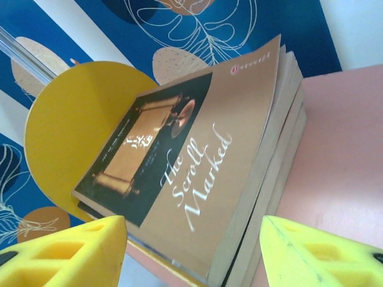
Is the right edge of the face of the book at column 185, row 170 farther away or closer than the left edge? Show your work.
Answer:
Normal (right, down, forward): [-0.63, -0.53, -0.57]
Result: closer
